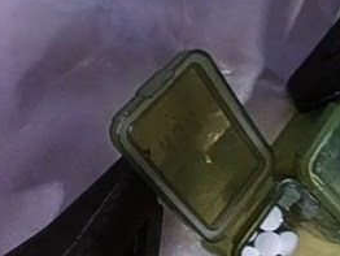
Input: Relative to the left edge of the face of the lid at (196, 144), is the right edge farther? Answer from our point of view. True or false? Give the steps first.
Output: Normal (right, down, forward): x=0.57, y=0.11, z=-0.81
Result: true
